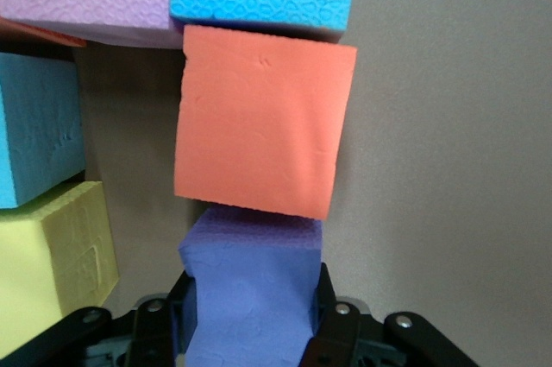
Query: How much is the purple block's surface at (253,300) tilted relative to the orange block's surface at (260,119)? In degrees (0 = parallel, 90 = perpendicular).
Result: 3 degrees
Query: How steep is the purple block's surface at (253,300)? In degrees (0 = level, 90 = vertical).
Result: 2 degrees
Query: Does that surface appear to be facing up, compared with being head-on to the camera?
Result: no
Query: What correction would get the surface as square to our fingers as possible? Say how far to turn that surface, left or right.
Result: turn it 3 degrees right
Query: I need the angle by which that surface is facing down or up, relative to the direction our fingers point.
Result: 10 degrees down
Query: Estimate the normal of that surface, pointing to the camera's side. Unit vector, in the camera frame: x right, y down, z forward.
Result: (-0.06, 0.32, -0.95)
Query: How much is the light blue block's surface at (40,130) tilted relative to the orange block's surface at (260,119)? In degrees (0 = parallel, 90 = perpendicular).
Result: 78 degrees
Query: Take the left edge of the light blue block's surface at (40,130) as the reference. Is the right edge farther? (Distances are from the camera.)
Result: yes
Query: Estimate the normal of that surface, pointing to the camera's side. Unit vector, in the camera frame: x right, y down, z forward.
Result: (0.99, 0.00, 0.12)
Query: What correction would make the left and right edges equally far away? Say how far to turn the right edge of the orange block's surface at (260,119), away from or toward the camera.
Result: turn it 8 degrees away from the camera
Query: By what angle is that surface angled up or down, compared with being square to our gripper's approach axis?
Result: 8 degrees down
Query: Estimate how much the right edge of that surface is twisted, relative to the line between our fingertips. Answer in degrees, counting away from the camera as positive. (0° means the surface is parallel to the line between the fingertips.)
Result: -5
